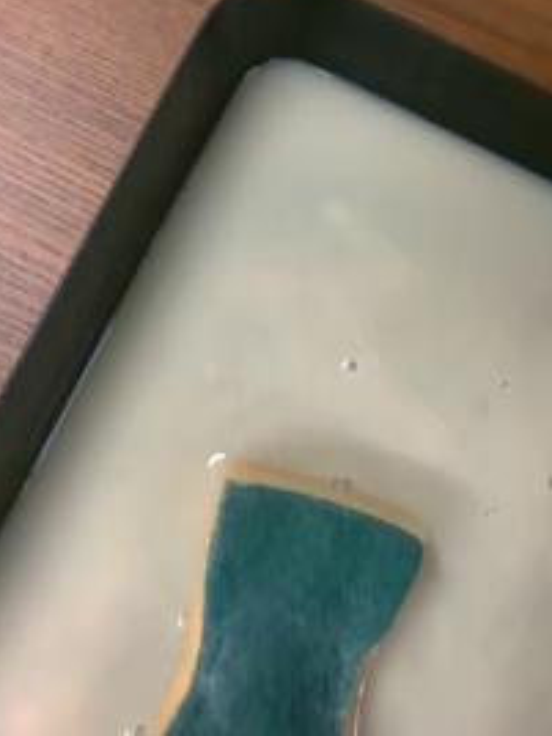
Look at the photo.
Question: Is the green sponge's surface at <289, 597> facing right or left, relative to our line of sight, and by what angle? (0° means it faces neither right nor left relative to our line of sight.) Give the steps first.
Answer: Normal (right, down, forward): (-0.01, -0.07, -1.00)
Result: 0 degrees.

